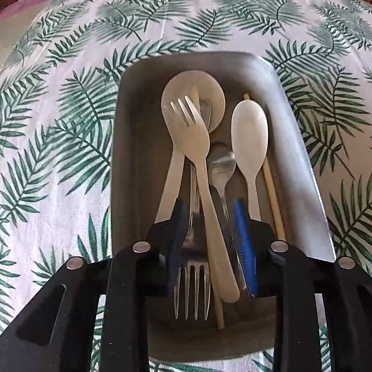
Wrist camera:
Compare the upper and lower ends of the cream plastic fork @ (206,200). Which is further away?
The upper end

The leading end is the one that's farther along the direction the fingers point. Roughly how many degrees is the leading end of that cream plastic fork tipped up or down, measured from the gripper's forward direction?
Up by 54°

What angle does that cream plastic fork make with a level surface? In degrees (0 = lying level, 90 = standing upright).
6°

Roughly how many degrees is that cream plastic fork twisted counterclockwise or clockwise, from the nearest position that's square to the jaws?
Counterclockwise by 16°

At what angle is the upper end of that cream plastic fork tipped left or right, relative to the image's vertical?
Left by 13°

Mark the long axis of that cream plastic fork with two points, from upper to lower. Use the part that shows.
(183,96) and (231,303)

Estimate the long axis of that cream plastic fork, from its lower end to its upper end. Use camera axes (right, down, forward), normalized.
[-0.20, -0.96, 0.21]

